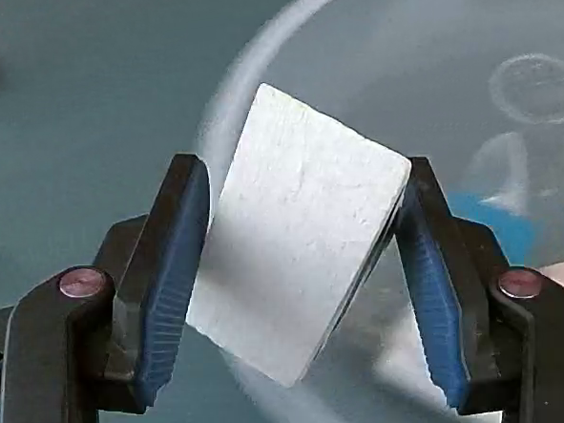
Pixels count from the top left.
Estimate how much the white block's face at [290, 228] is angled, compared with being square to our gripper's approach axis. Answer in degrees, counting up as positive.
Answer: 21
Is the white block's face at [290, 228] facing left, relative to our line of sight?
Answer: yes
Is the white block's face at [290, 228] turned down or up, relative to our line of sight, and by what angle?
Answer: 14° down
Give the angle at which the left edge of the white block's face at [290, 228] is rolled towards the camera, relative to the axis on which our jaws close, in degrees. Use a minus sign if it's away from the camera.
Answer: -29
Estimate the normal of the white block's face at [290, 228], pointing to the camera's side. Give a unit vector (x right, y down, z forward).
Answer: [-0.51, 0.19, -0.84]
